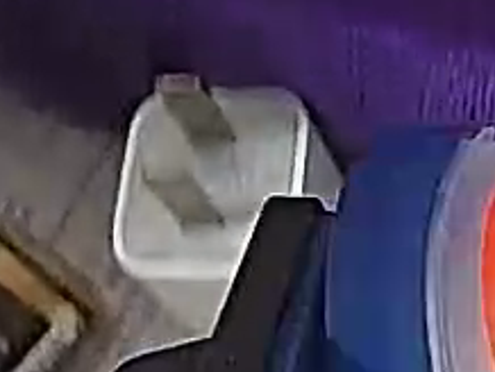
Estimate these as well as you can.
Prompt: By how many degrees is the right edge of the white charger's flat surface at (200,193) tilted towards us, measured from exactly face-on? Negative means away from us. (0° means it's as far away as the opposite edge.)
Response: 21

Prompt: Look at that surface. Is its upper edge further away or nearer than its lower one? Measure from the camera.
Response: Further away.

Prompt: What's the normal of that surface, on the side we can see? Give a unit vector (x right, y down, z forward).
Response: x=-0.30, y=-0.38, z=-0.87

